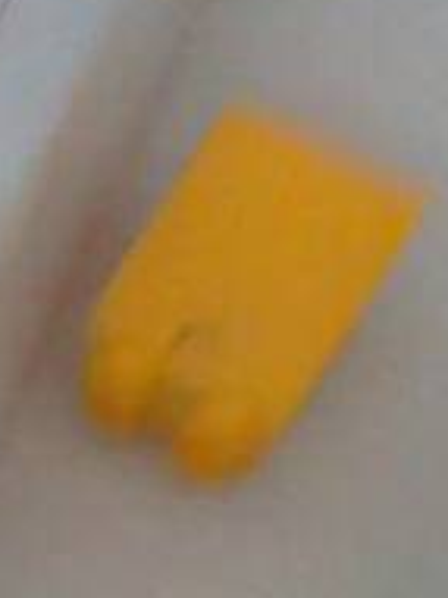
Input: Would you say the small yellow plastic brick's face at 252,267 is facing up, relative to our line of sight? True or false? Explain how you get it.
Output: Normal (right, down, forward): (0.20, -0.34, -0.92)
Result: True
